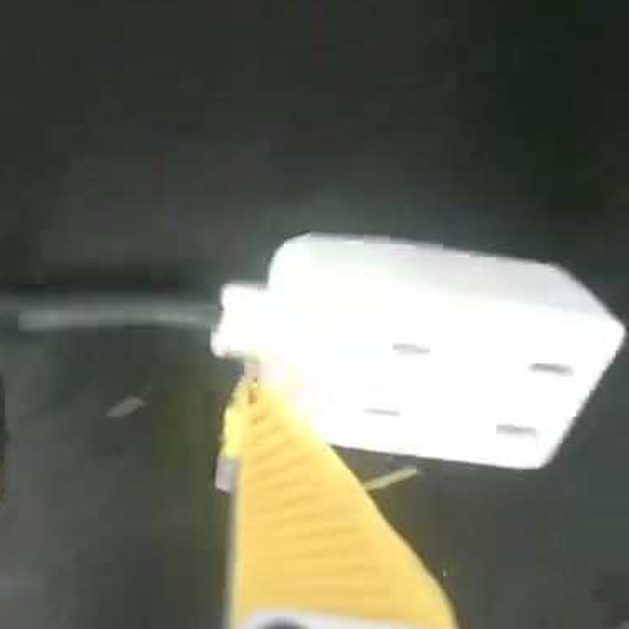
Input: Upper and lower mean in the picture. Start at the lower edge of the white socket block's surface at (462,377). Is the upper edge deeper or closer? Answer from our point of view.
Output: closer
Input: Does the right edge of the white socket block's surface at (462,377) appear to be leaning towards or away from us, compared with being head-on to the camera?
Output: away from us
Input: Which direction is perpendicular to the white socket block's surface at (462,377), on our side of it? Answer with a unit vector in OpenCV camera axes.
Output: x=0.14, y=0.52, z=-0.84
